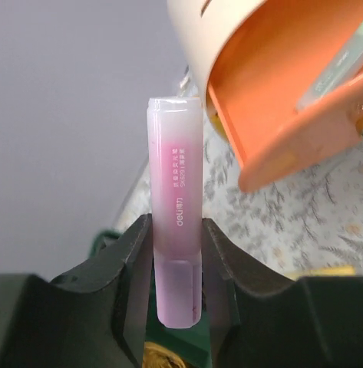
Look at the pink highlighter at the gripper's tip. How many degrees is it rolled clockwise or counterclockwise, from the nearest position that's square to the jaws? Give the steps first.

Ends: upper (173, 98); lower (179, 328)
Axis, lower to upper (right, down, forward): [-0.02, -0.95, -0.31]
Fingers: [0.00, -0.76, 0.65]
Result: 2° counterclockwise.

